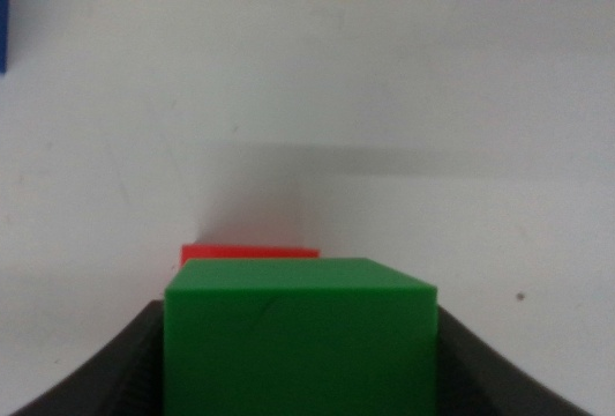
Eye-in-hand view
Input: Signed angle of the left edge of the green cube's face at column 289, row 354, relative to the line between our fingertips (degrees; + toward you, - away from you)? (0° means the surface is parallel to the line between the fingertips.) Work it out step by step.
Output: Normal (right, down, forward): x=0.14, y=0.02, z=-0.99
Line between the fingertips: x=1.00, y=0.01, z=0.09
Result: 3
